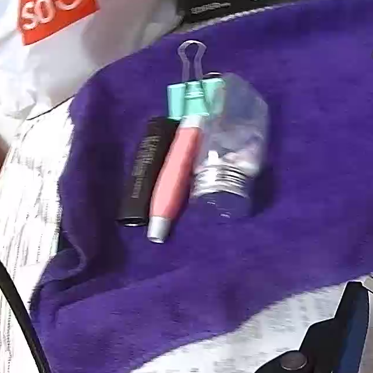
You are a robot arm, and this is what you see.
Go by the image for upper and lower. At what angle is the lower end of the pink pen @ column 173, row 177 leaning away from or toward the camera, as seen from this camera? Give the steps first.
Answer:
Ends: lower column 155, row 242; upper column 197, row 115
Axis, upper to lower (right, down, forward): [-0.26, 0.83, -0.49]
Result: Toward by 31°
